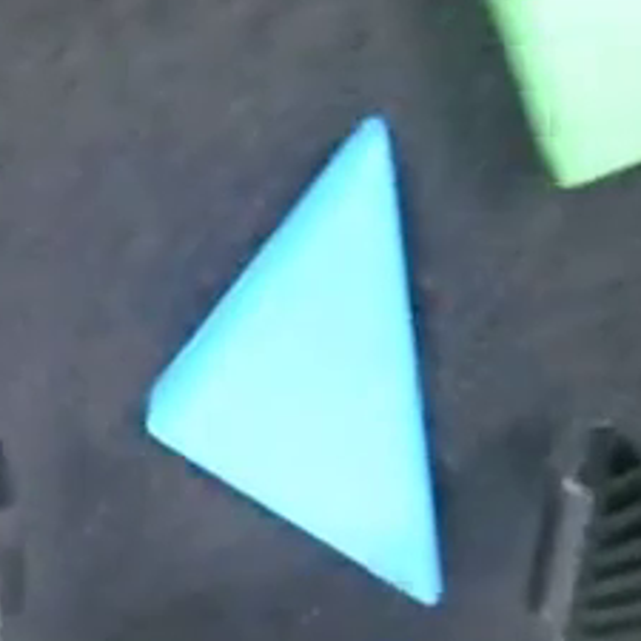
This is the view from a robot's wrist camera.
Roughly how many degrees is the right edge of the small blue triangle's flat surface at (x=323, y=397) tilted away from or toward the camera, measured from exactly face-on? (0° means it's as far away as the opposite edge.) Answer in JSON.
{"direction": "away", "degrees": 8}
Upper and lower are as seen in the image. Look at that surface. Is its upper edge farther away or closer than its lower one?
closer
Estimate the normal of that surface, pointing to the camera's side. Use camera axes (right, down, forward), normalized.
[0.13, 0.43, -0.89]
